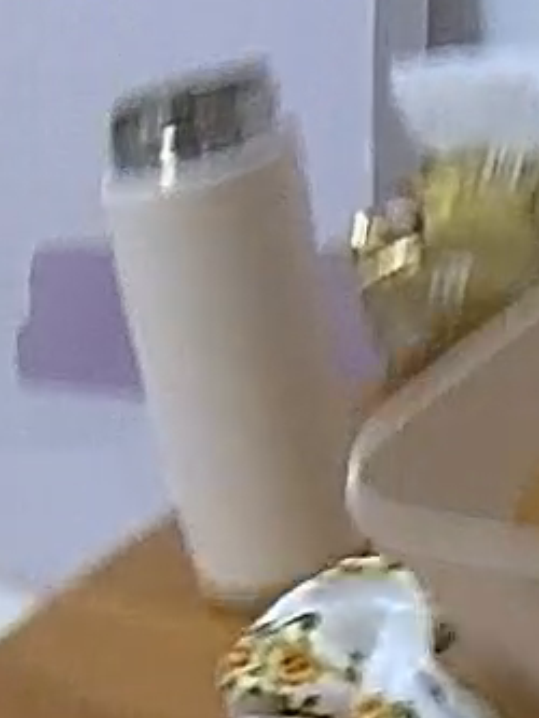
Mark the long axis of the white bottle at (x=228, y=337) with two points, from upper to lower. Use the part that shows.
(x=187, y=75) and (x=286, y=595)
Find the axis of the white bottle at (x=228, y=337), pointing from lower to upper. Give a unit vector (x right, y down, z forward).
x=-0.21, y=-0.93, z=-0.29
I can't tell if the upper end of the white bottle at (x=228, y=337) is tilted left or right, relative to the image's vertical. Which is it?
Left
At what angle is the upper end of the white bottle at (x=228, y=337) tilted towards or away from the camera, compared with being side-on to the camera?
Towards by 16°
